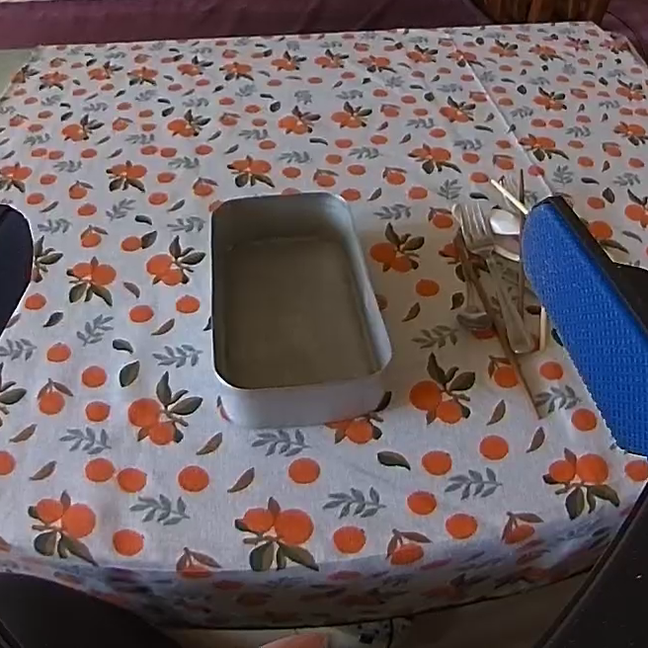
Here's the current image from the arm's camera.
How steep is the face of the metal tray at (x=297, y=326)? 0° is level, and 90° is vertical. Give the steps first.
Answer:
Normal (right, down, forward): [0.01, -0.63, -0.78]
Up: [0.01, -0.63, -0.77]
Result: 0°
